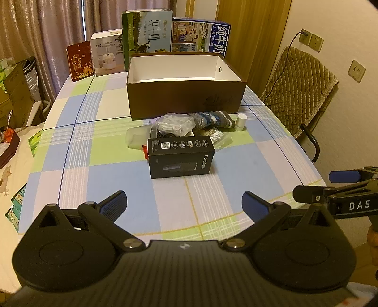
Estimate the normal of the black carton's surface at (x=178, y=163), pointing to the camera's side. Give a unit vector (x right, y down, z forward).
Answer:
[0.17, 0.74, -0.65]
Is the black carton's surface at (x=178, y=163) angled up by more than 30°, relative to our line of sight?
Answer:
Nope
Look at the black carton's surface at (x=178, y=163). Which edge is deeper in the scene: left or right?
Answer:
Right
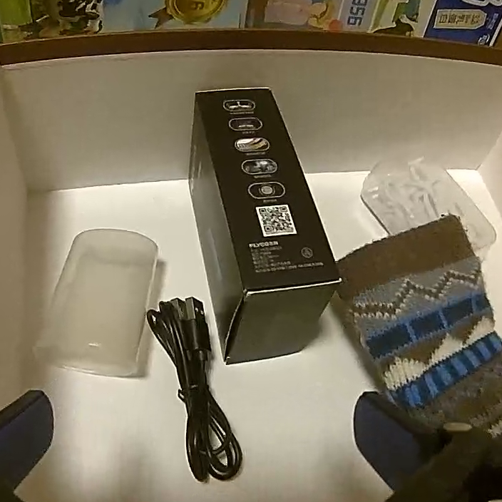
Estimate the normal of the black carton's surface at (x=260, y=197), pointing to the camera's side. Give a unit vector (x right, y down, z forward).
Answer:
[0.16, -0.55, -0.82]
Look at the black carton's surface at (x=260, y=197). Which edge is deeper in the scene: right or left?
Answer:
Right
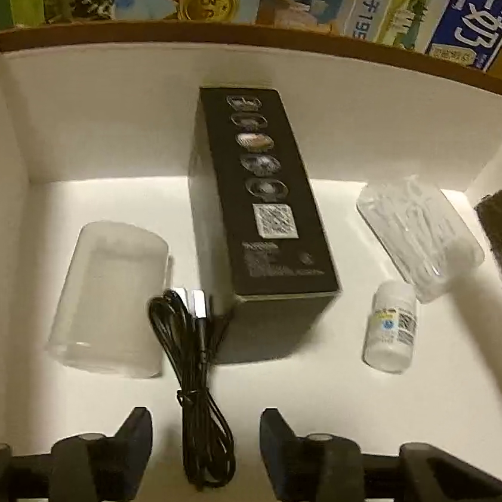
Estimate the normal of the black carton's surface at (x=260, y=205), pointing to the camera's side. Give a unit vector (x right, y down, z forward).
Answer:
[0.21, -0.53, -0.82]
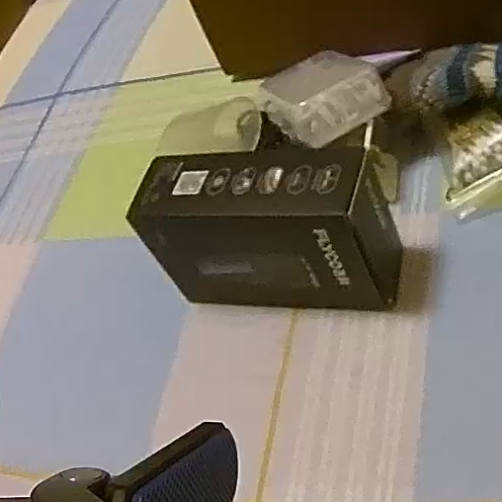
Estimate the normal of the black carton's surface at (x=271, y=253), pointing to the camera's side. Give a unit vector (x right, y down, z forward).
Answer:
[-0.32, 0.77, -0.55]
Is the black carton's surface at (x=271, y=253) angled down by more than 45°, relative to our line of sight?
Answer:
Yep
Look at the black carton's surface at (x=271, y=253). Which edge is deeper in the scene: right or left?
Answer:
Left
